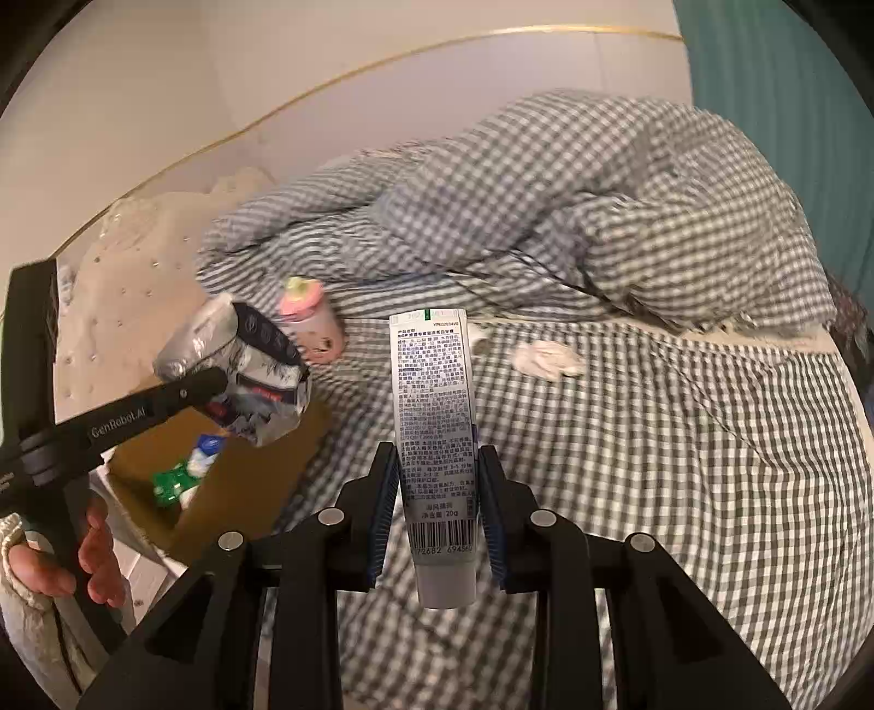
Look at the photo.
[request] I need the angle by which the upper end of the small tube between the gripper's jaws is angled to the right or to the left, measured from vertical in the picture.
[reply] 4 degrees to the left.
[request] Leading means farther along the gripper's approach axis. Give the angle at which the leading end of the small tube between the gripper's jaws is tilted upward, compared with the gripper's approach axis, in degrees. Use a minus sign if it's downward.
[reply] 73
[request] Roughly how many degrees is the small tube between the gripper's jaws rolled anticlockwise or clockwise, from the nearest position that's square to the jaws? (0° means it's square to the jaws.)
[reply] 4 degrees anticlockwise.
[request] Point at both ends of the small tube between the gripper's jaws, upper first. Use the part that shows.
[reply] (427, 309) and (447, 608)
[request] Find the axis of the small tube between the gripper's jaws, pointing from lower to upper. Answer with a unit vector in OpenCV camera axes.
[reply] [-0.06, -1.00, 0.08]
